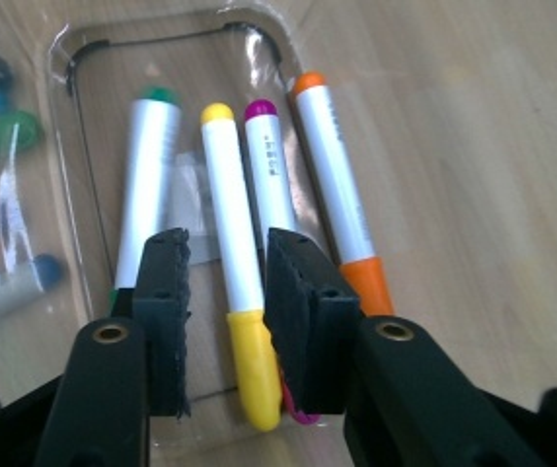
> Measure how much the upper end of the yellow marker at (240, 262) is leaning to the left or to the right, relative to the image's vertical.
9 deg left
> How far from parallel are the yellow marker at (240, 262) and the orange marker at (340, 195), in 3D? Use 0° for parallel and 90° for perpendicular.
4 deg
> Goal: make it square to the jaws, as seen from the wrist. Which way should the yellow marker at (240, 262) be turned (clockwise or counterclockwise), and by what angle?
turn it 9 deg CW
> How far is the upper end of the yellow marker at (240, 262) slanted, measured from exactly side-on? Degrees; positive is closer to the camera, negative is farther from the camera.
-6
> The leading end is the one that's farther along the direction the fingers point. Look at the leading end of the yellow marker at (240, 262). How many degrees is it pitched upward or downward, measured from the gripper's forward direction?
62 deg up
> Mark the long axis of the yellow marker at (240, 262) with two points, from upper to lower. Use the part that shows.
(214, 103) and (266, 430)
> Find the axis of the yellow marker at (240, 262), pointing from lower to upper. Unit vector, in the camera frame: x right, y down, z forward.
(-0.17, -0.98, 0.14)
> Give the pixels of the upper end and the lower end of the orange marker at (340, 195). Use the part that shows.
(305, 73) and (375, 317)
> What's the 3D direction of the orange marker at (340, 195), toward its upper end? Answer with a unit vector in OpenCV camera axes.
(-0.24, -0.96, 0.12)
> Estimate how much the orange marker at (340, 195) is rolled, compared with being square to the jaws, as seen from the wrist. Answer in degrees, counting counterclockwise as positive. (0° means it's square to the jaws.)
14
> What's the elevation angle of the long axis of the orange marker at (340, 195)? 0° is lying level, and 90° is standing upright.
1 deg
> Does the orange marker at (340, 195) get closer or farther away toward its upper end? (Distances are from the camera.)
farther away
